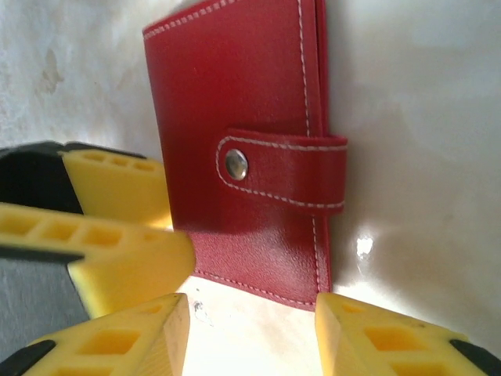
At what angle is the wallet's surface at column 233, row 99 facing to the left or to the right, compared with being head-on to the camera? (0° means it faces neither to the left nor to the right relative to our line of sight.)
39 degrees left

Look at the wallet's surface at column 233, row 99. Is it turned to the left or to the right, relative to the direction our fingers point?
Left

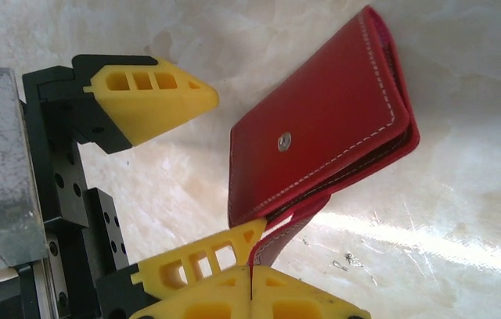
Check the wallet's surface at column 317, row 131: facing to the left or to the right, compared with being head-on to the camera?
Left

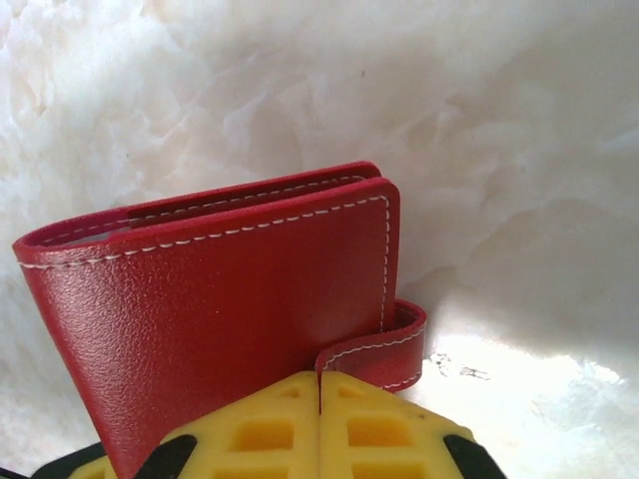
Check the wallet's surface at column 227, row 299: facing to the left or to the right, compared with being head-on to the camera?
Right

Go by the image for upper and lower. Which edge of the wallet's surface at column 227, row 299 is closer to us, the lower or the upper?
Upper

